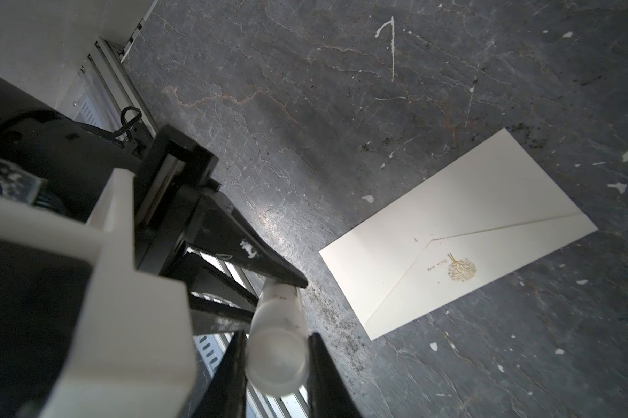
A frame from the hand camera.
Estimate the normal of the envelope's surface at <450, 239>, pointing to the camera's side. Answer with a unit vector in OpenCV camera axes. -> [-0.24, -0.04, -0.97]
